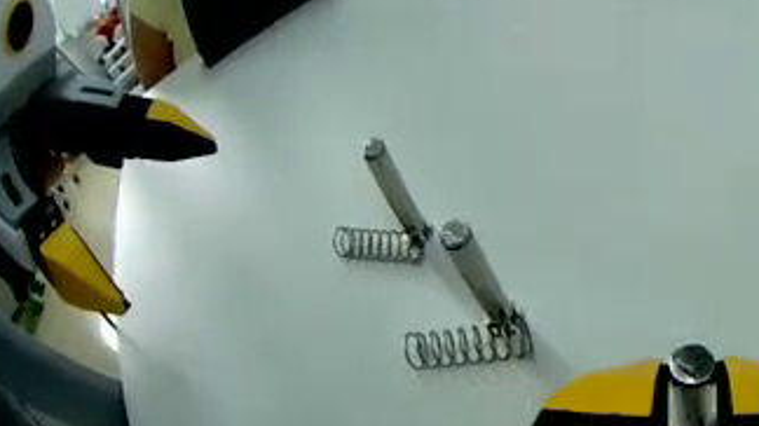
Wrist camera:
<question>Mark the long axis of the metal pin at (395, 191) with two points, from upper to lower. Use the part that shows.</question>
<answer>(368, 140) and (424, 241)</answer>
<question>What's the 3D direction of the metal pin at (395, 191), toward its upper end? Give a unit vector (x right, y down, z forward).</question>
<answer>[-0.43, -0.66, -0.61]</answer>
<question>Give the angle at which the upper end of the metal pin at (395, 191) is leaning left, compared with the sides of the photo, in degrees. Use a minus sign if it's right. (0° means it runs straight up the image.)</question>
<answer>29</answer>
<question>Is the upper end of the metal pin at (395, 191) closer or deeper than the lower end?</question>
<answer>closer</answer>
